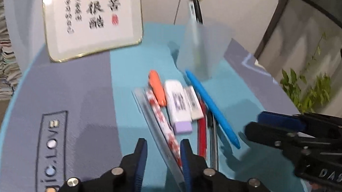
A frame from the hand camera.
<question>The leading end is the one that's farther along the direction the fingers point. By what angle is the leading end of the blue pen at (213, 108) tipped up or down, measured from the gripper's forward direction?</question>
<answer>37 degrees up</answer>
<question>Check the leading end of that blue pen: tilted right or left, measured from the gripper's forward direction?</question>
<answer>Left</answer>
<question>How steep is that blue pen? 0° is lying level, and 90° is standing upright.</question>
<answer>1 degree</answer>
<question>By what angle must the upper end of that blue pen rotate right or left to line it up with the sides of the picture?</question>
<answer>Turn it 34 degrees right</answer>
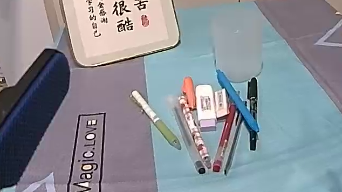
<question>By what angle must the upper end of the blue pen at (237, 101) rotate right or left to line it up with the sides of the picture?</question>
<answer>Turn it 33 degrees right</answer>
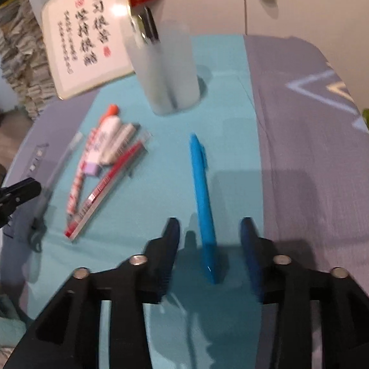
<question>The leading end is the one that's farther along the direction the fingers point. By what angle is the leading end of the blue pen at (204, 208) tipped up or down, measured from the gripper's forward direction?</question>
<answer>42 degrees up</answer>
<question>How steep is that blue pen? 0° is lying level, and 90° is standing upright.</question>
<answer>2 degrees</answer>
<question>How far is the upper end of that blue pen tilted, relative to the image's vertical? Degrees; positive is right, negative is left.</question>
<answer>-7</answer>
